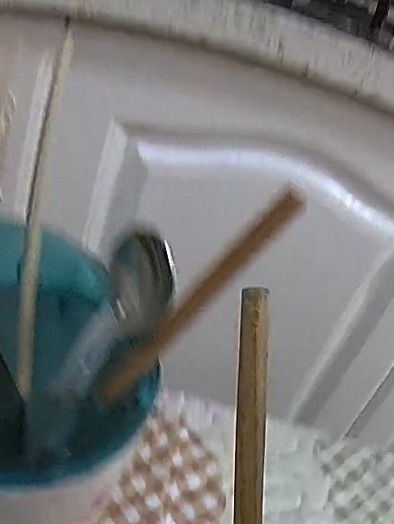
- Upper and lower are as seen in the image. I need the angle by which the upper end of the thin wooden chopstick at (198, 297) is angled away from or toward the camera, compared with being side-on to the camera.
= Toward the camera by 3°.
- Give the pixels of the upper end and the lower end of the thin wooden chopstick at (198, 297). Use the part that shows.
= (298, 195) and (102, 405)
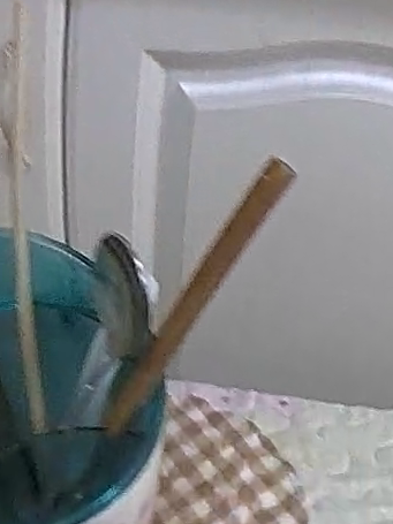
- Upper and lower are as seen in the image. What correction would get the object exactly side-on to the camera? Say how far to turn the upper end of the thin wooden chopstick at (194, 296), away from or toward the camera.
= Turn it away from the camera by 16°.
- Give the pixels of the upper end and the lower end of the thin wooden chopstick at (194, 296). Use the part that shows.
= (286, 163) and (109, 434)
